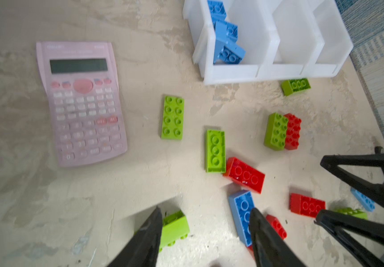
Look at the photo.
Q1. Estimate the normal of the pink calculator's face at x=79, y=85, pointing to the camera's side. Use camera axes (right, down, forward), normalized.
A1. (0.26, -0.16, -0.95)

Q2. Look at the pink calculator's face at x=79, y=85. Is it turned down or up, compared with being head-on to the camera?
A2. Up.

